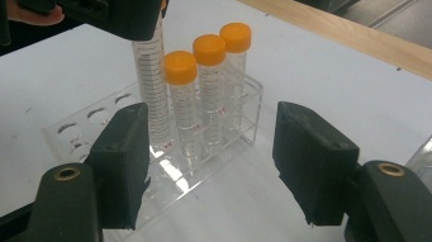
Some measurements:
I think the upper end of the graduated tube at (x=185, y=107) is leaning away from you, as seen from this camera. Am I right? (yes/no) no
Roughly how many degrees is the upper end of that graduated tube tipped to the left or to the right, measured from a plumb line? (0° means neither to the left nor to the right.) right by 1 degree
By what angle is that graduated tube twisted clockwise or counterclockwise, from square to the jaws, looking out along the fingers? CCW by 5 degrees
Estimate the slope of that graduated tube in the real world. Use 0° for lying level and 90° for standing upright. 89 degrees
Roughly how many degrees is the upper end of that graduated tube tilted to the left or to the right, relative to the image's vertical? left by 6 degrees
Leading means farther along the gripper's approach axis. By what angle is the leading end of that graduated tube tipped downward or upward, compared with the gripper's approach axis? down by 60 degrees
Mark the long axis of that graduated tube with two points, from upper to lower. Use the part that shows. (x=179, y=51) and (x=191, y=161)
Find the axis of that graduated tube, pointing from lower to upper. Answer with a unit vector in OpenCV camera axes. x=0.00, y=-0.68, z=-0.73
